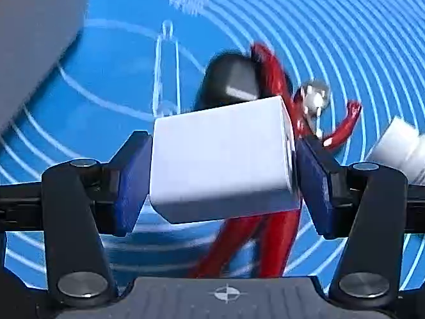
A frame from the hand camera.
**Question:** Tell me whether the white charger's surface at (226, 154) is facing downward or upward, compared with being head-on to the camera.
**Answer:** Up

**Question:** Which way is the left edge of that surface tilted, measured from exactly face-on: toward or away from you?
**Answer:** Away

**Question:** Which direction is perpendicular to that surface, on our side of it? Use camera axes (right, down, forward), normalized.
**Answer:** x=-0.25, y=-0.54, z=-0.80

